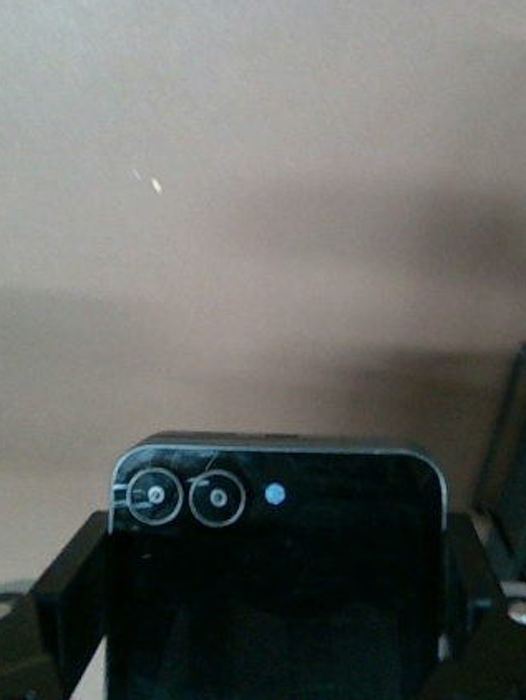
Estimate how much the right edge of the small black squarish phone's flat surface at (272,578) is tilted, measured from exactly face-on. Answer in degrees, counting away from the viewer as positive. -5
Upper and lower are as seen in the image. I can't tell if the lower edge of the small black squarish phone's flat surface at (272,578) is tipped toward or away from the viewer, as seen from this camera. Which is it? away
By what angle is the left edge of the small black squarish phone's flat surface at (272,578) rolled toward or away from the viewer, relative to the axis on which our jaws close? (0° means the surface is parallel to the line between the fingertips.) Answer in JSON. {"direction": "away", "degrees": 1}
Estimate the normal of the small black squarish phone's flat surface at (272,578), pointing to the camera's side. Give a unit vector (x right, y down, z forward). x=-0.10, y=0.08, z=-0.99
